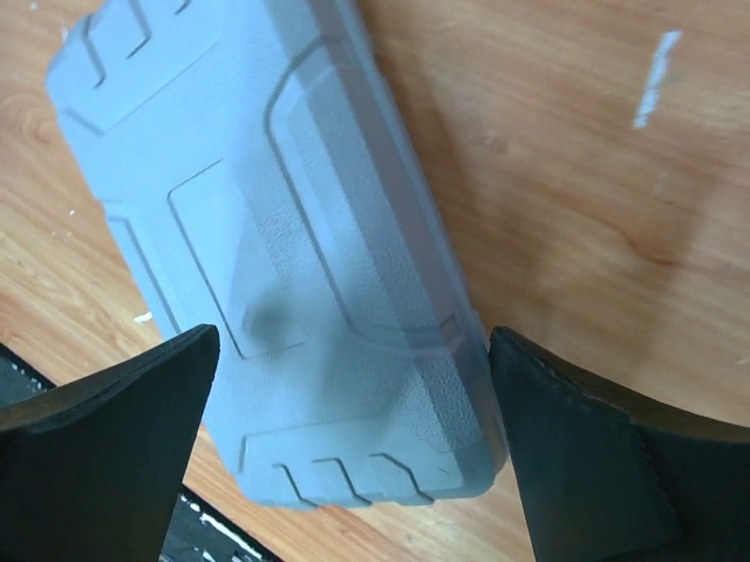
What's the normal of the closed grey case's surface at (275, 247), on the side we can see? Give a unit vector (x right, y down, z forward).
x=-0.42, y=0.28, z=-0.86
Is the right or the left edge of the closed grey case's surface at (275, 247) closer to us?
The right edge.
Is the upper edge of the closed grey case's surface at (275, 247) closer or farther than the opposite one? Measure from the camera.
Closer.
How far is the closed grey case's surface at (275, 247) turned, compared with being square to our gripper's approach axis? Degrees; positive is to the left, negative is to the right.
29
